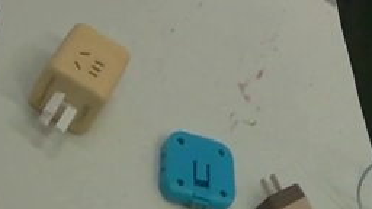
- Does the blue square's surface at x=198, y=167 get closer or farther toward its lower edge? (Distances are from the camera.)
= closer
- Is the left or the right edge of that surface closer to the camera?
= left
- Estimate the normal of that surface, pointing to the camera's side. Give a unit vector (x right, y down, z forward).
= (0.43, -0.51, -0.74)
